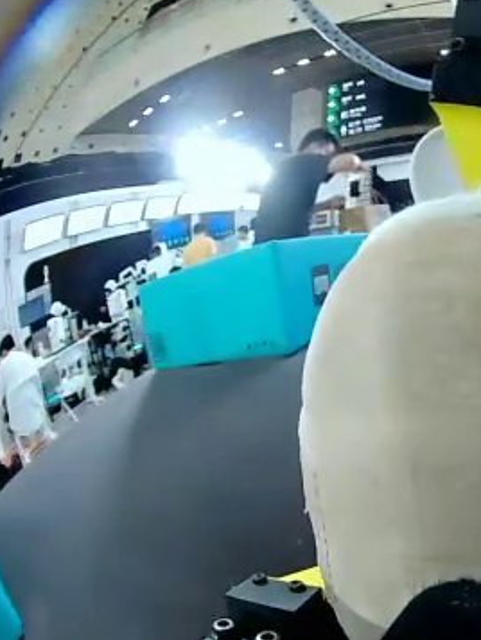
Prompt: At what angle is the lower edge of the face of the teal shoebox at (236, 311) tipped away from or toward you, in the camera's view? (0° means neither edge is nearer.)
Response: away from me by 18 degrees

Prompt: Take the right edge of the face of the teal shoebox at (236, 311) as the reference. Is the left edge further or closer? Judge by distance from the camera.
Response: further

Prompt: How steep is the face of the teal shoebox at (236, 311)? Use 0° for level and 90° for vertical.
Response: 89 degrees

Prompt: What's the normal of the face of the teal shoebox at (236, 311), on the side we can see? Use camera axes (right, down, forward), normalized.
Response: [-0.61, 0.26, -0.75]

